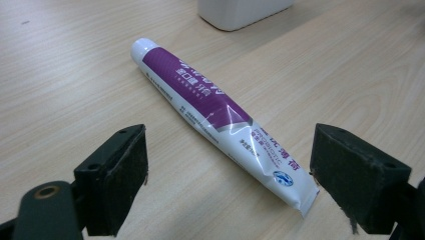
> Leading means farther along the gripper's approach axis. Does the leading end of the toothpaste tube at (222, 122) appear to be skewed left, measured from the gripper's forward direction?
Yes
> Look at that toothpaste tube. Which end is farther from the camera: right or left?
Left
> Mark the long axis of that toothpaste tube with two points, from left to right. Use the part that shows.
(134, 42) and (314, 205)
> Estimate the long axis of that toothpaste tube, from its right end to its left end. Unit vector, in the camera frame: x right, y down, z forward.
[-0.66, -0.62, 0.42]
